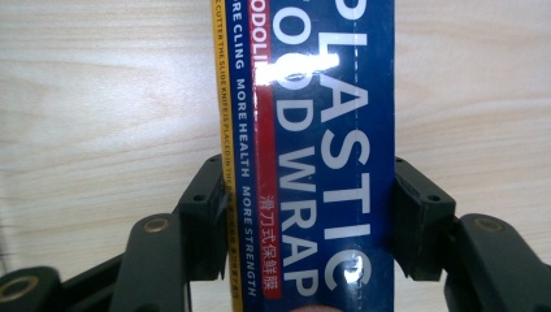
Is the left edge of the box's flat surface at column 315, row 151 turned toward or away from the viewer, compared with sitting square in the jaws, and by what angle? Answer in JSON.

{"direction": "toward", "degrees": 7}

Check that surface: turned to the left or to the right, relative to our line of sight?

right

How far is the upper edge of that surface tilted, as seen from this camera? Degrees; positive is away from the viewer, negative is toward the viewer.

-2

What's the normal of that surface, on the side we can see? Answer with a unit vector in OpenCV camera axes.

x=0.12, y=0.05, z=-0.99

